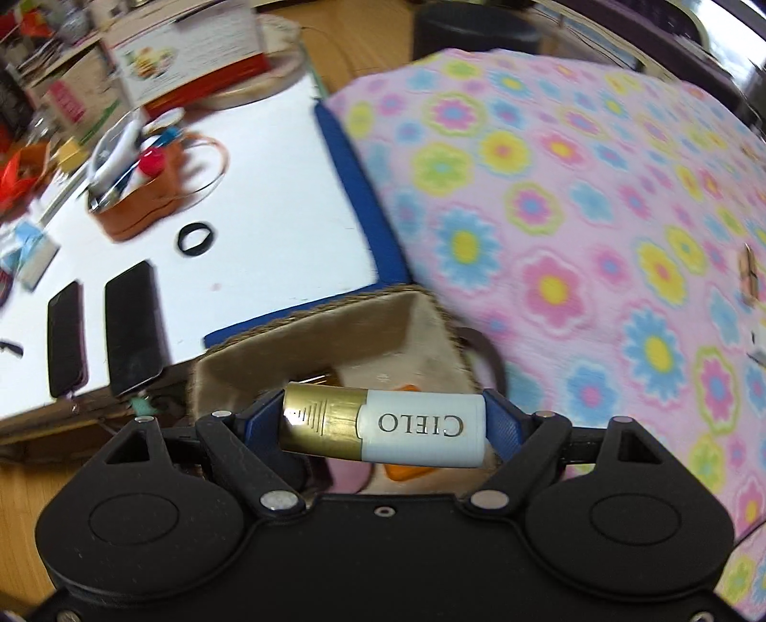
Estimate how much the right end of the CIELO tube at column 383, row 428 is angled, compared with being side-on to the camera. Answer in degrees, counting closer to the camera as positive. 6
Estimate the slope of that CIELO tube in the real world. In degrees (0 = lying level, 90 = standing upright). 4 degrees
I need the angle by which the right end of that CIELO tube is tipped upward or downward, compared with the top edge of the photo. down by 6 degrees
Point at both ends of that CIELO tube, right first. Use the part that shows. column 485, row 435 and column 281, row 414
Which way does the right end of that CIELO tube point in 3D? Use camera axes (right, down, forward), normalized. [0.99, 0.07, -0.13]
